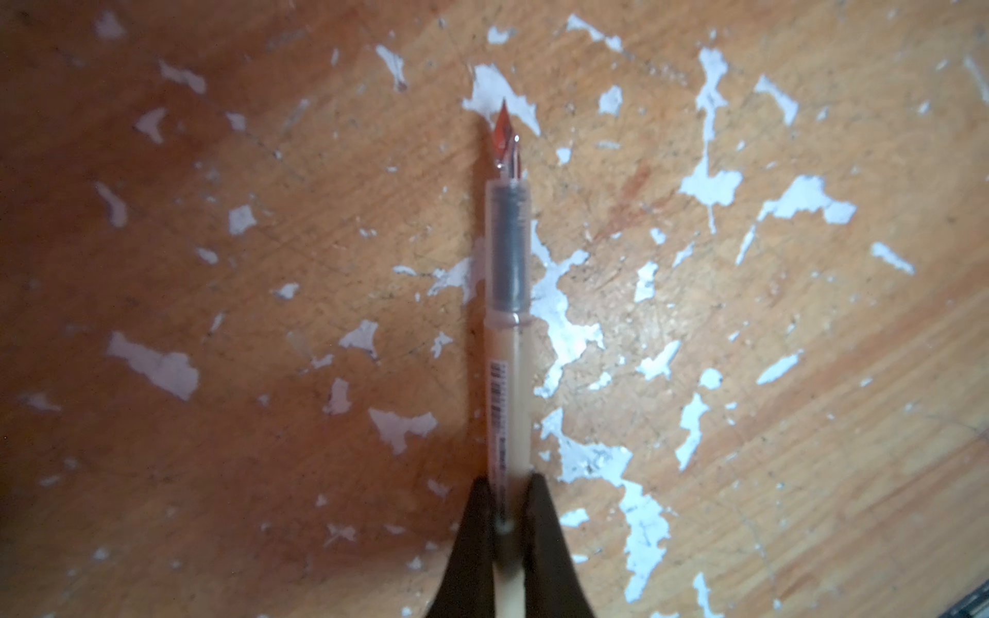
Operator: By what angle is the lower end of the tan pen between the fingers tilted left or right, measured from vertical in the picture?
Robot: 0°
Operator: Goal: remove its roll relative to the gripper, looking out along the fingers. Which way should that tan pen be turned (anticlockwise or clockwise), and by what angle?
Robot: turn it 1° clockwise
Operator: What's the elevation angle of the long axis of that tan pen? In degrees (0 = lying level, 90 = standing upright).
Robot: 2°
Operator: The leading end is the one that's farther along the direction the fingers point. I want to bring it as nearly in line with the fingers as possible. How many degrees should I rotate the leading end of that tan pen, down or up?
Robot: turn it 72° down
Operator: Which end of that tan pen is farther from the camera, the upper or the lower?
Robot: lower
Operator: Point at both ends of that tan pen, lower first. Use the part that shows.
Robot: (510, 617) and (506, 102)
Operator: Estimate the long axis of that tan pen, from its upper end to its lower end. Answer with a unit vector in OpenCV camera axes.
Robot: [0.01, 0.98, 0.18]
